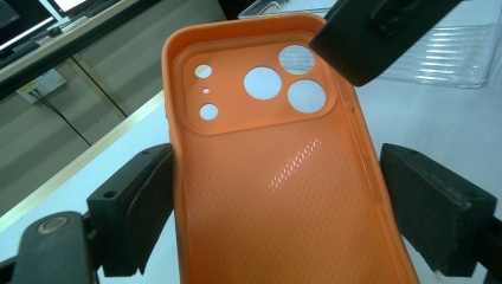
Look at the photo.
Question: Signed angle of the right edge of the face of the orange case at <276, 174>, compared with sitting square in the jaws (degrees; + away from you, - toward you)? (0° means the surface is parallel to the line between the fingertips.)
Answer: 1

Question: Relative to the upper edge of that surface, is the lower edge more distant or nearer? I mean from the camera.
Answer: Nearer.

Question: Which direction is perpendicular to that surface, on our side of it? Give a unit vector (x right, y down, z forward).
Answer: (0.01, -0.32, -0.95)

